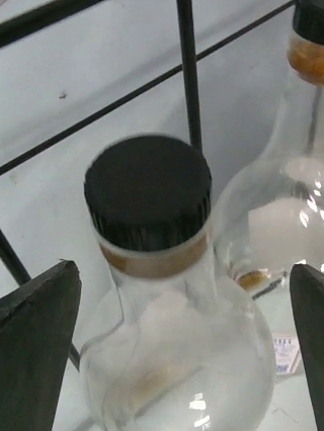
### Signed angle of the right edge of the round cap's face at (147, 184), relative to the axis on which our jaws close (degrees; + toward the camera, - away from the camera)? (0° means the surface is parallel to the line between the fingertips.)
2

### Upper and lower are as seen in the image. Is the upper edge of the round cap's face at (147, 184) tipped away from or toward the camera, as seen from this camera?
away

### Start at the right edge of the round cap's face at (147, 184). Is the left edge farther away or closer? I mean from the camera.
farther away

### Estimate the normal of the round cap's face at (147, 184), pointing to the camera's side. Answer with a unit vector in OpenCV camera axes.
[-0.08, -0.57, -0.82]

